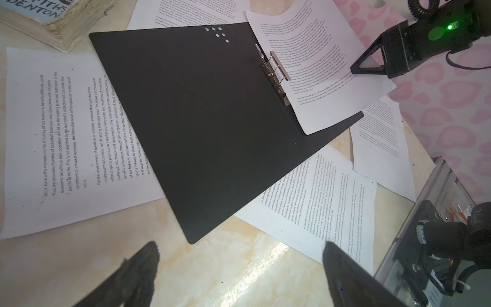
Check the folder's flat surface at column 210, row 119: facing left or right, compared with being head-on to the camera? right
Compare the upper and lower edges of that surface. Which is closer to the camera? the lower edge
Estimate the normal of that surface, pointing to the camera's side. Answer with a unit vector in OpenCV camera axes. [0.39, -0.33, -0.86]
